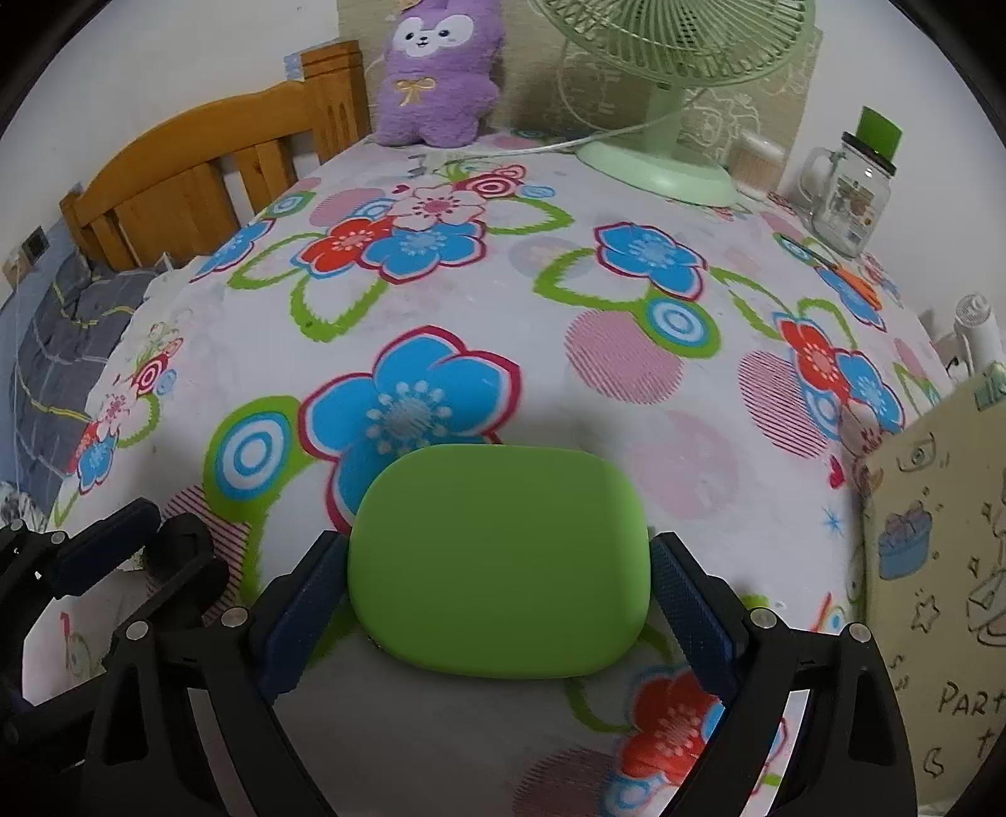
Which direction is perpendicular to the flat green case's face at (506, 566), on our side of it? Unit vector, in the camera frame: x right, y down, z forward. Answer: [0.02, -0.57, -0.82]
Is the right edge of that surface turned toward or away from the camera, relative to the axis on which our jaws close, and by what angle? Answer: 0°
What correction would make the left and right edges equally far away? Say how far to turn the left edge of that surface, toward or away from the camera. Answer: turn it away from the camera by 2°
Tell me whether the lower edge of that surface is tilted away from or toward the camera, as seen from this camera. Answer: toward the camera
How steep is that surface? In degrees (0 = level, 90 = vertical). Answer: 1°
